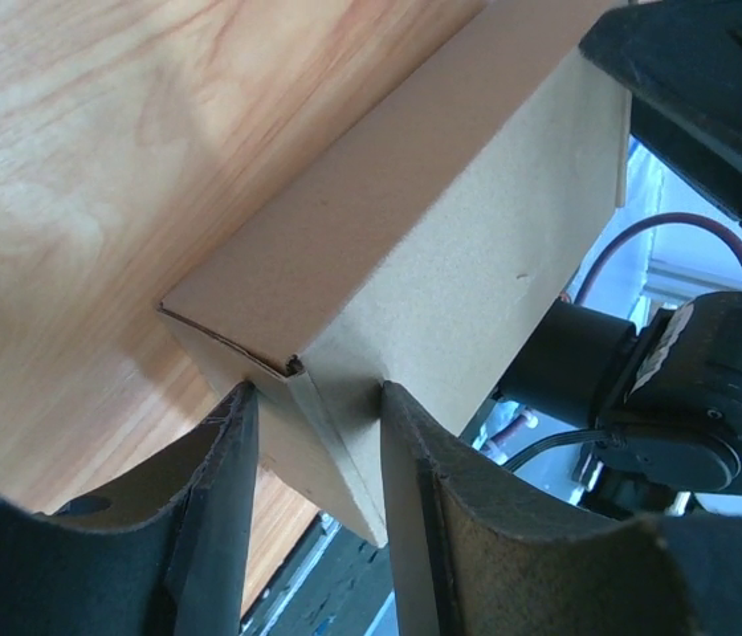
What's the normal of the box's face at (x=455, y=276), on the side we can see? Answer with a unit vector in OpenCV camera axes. (0.76, 0.27, -0.59)
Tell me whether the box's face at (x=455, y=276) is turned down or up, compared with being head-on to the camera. Down.
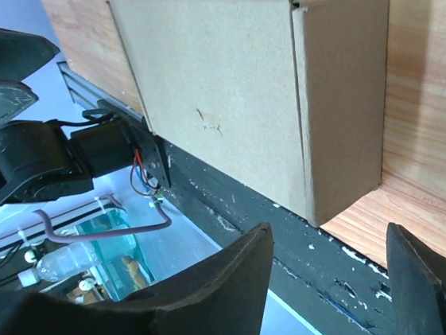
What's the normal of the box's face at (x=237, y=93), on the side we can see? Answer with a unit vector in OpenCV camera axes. (-0.83, 0.38, -0.41)
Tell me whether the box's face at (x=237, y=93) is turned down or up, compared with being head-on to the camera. Down.
